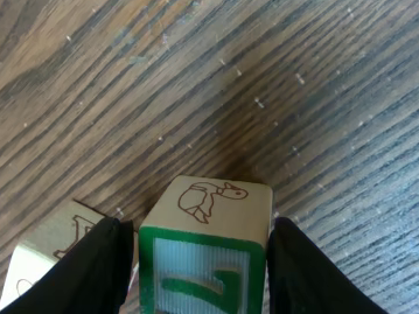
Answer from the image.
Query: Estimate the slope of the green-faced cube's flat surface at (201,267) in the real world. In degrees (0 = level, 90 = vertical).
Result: 4 deg
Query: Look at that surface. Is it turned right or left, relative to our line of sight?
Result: left
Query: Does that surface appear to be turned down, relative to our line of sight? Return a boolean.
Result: true
